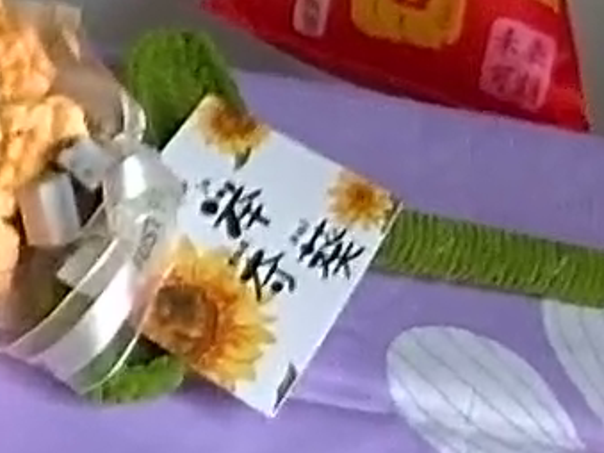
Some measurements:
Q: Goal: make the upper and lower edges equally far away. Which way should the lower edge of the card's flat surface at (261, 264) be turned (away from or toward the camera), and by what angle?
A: turn it away from the camera by 35°
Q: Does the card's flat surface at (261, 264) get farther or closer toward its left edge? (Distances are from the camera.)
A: closer
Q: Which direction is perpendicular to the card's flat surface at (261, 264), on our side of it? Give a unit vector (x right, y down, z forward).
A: [0.25, -0.59, -0.77]
